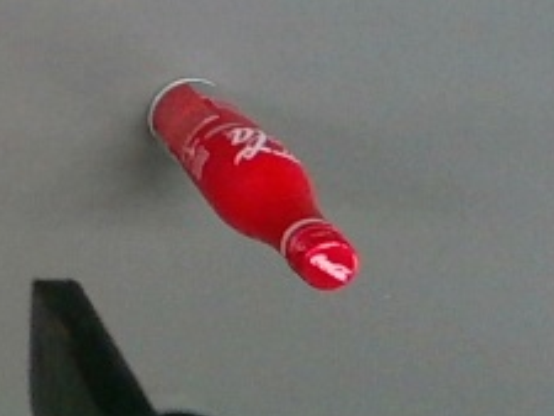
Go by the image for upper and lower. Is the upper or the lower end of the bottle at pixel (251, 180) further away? Upper
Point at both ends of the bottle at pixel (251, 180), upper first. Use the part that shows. (164, 88) and (348, 283)
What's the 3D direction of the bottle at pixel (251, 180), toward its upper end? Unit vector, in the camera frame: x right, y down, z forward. [-0.43, -0.49, 0.76]
